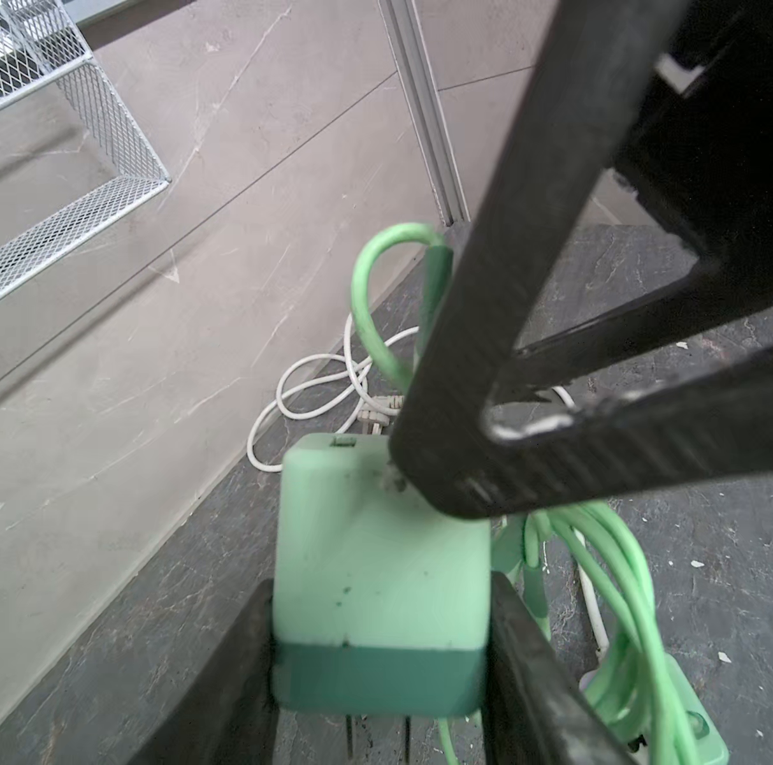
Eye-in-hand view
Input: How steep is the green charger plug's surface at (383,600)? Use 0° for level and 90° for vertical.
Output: 52 deg
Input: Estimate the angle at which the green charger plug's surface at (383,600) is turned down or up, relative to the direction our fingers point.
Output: up by 26 deg
